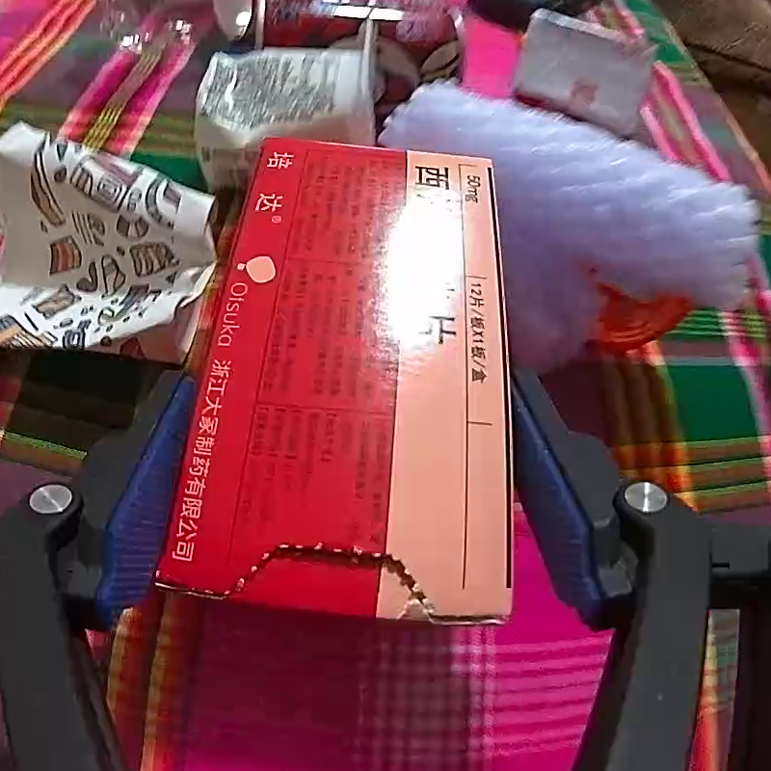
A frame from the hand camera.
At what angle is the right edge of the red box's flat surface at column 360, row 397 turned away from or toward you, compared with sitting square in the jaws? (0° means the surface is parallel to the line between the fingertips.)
1 deg toward
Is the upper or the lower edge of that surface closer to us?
lower
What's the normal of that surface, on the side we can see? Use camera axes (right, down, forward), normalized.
x=0.05, y=-0.40, z=-0.91
